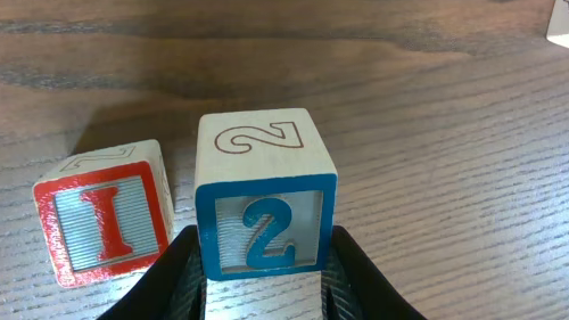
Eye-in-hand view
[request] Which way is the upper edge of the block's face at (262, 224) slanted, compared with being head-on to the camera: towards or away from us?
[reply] towards us
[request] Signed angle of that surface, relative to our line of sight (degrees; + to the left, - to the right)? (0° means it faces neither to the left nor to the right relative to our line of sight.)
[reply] -6
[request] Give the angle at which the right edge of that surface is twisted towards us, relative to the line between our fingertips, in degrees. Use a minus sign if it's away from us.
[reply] -5
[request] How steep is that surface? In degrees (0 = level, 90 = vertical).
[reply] 16°
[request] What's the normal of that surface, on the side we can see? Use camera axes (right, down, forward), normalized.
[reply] [0.14, 0.47, -0.87]
